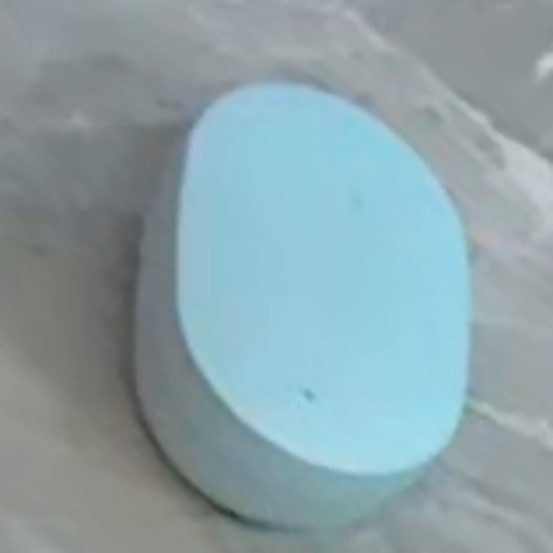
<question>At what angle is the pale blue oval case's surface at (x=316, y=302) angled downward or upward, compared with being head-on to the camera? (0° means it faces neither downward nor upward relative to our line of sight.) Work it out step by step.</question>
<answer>Normal (right, down, forward): (0.39, -0.50, -0.78)
Result: 32° upward</answer>
